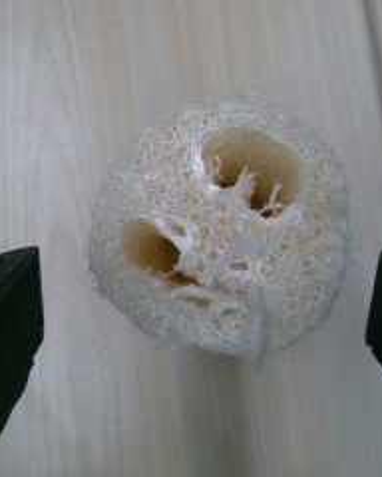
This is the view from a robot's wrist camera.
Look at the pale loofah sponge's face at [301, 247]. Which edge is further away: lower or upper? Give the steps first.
Normal (right, down, forward): x=-0.14, y=-0.25, z=-0.96
Result: upper

